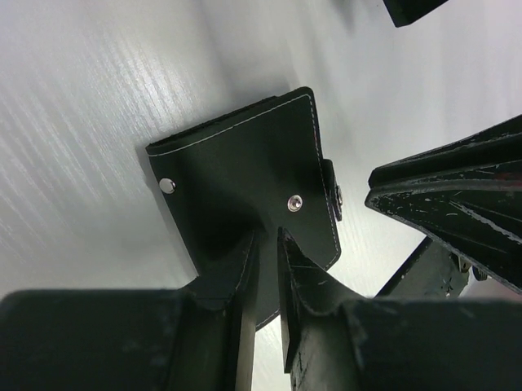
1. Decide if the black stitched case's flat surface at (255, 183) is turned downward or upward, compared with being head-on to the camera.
down
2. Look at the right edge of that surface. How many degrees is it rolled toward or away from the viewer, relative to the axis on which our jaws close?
away by 37°
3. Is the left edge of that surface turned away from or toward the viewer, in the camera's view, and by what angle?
toward by 35°
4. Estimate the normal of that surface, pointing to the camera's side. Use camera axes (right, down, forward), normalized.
(0.58, 0.24, -0.78)
